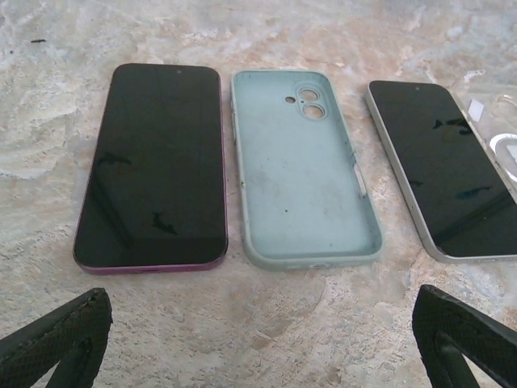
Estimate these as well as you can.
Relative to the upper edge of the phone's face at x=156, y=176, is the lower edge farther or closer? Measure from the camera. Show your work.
Normal (right, down, forward): [0.15, -0.55, -0.82]
Result: Closer

